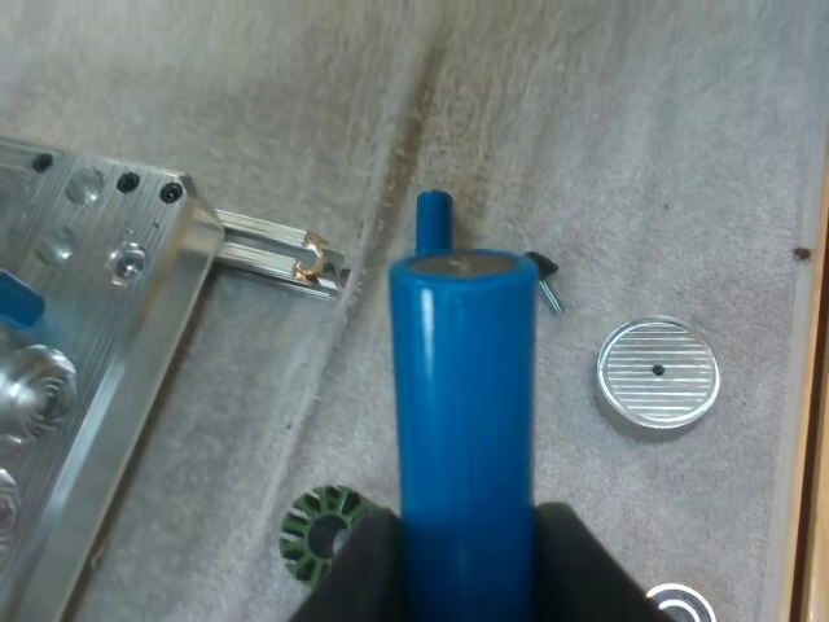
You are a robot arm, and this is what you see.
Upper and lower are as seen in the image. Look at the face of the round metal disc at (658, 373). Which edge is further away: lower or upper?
Upper
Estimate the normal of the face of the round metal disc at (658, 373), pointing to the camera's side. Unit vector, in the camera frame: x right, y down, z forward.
x=-0.15, y=-0.35, z=-0.92
